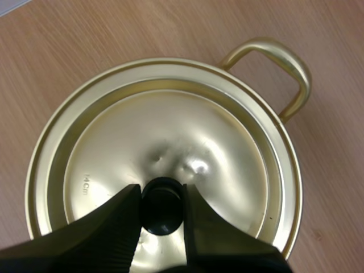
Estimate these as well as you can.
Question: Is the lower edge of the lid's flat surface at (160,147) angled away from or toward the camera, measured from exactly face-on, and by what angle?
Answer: 5 deg away

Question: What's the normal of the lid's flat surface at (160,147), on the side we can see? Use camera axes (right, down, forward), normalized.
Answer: (-0.03, 0.04, -1.00)

